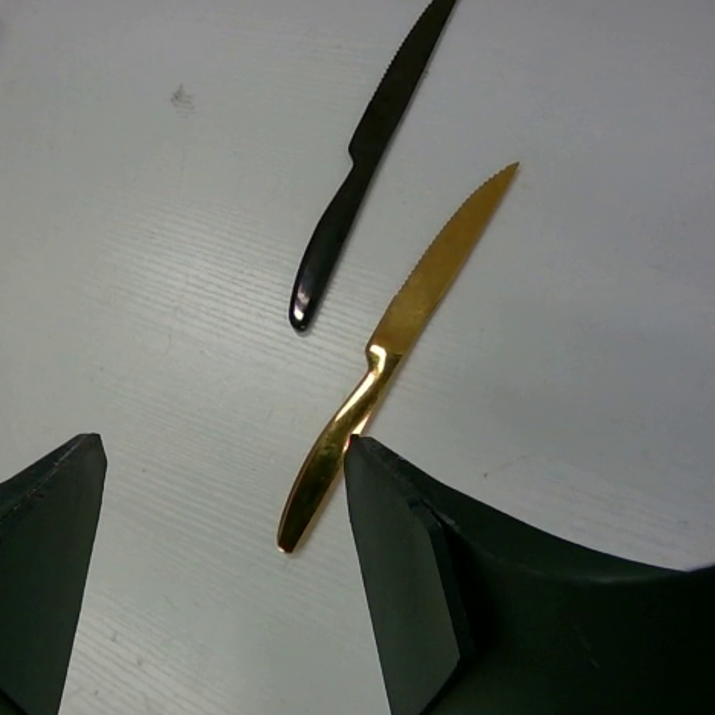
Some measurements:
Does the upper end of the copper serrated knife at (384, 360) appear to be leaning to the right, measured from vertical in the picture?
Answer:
Yes
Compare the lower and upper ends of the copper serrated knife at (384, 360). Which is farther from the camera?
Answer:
The upper end
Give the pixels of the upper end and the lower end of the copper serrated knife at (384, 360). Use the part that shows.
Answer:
(503, 158) and (274, 545)
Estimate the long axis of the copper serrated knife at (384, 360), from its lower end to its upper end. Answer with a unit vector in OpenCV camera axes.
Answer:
(0.49, -0.85, 0.18)
